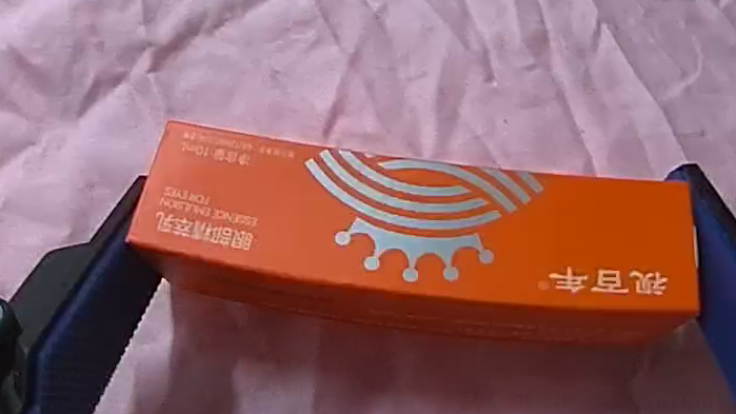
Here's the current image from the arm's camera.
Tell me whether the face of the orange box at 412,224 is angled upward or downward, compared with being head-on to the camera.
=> Up
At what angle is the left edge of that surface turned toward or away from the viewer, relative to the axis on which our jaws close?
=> Toward by 2 deg
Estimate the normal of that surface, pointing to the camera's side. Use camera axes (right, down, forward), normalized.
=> (-0.01, -0.40, -0.91)
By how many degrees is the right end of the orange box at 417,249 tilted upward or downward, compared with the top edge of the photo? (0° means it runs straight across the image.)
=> Down by 8 deg
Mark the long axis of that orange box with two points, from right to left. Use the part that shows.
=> 702,274 and 137,193
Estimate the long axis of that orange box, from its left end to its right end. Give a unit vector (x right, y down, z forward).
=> (0.98, 0.16, -0.08)
